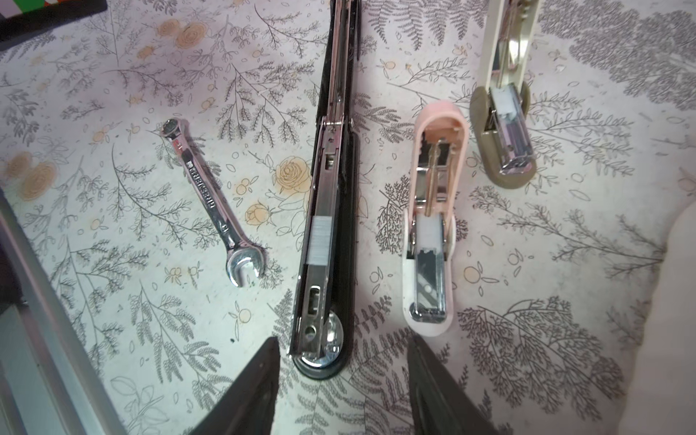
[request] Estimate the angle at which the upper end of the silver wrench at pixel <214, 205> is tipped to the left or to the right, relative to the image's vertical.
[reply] 30° left
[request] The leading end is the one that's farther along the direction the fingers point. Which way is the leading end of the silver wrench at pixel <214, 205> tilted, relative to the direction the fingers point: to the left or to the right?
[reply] left
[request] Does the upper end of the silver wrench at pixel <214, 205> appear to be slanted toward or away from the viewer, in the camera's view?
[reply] away
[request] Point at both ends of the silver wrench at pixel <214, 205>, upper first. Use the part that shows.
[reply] <166, 120> and <256, 278>
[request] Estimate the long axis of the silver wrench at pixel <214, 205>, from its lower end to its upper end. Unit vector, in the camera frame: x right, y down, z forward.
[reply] [-0.62, -0.72, 0.32]
